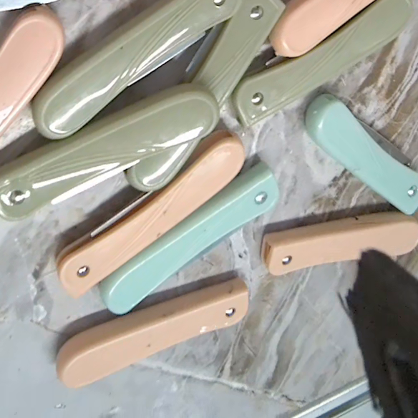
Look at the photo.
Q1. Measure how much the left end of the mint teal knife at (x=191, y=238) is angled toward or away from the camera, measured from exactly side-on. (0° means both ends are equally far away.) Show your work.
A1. Ends: left (x=104, y=302); right (x=275, y=177)
Axis, right to left (right, down, forward): [-0.83, 0.55, -0.11]
Result: 3° toward the camera.

